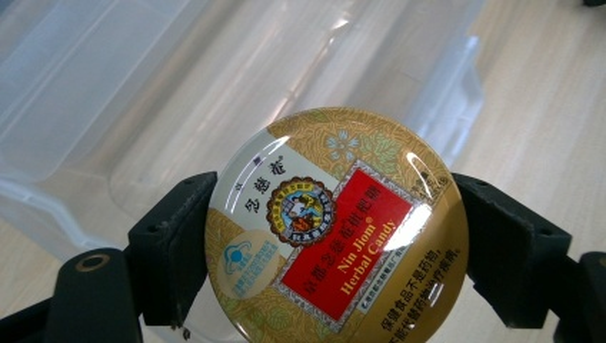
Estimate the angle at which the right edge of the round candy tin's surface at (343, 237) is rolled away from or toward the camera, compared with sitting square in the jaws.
toward by 2 deg
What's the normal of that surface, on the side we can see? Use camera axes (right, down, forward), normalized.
[-0.03, -0.06, -1.00]
